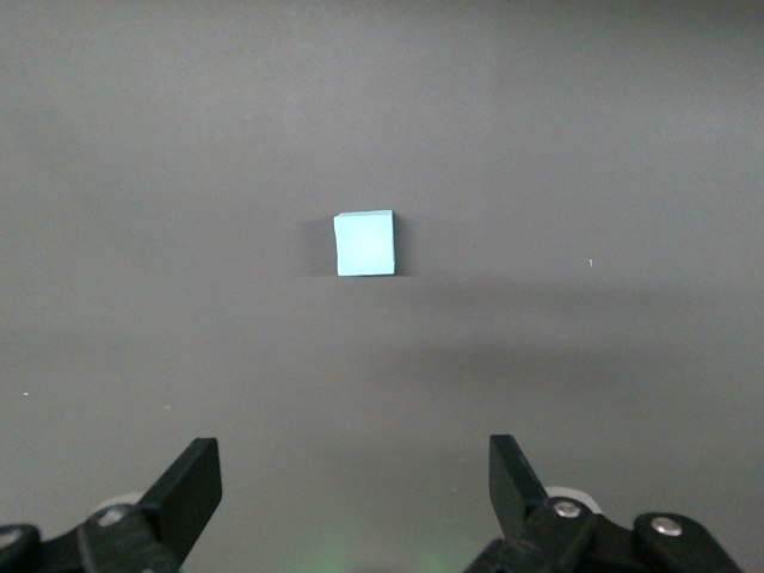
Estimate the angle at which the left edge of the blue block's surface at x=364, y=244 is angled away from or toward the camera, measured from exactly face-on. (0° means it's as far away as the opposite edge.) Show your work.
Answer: Normal (right, down, forward): x=-0.07, y=0.09, z=-0.99
Result: Away from the camera by 6°
